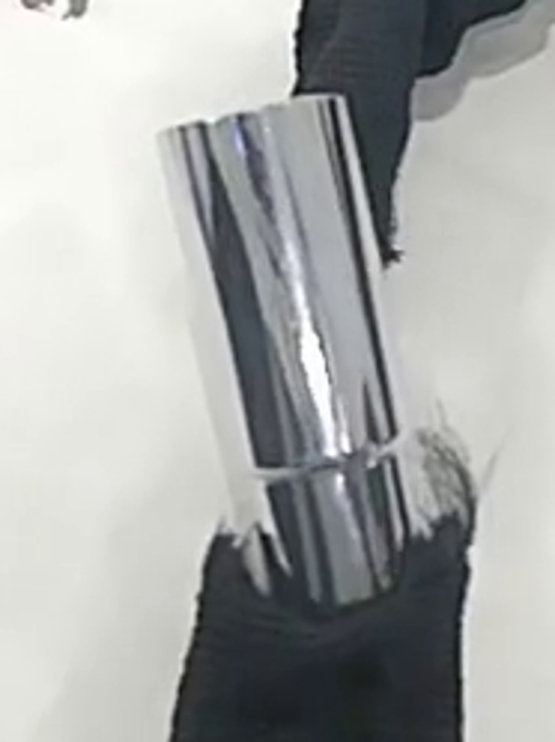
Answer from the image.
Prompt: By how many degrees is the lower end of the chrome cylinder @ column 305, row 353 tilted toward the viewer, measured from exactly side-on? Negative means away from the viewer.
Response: -1

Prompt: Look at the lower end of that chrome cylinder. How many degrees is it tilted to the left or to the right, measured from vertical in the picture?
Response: 10 degrees right

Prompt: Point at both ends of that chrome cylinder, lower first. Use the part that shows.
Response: column 351, row 605 and column 260, row 102

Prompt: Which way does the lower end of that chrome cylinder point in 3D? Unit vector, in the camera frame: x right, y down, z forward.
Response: x=0.18, y=0.98, z=0.03

